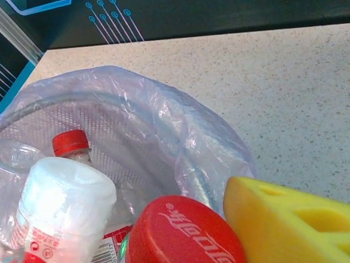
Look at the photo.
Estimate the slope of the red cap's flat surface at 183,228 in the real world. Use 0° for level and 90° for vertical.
44°.

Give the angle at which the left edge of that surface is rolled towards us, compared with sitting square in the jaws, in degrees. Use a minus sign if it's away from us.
7

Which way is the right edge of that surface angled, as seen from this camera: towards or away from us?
Away.

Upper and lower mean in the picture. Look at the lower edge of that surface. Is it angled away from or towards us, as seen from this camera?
Towards.

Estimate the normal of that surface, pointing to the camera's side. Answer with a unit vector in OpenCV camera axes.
x=0.19, y=-0.88, z=-0.44

